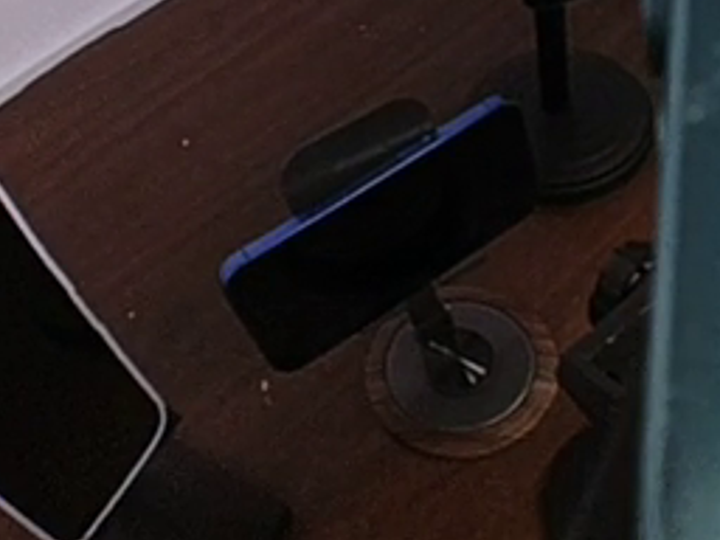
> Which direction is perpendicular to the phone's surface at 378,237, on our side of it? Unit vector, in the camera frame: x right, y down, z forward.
x=0.48, y=0.57, z=-0.67
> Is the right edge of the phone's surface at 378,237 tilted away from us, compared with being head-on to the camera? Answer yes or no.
yes
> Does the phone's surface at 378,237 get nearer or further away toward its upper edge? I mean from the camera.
nearer
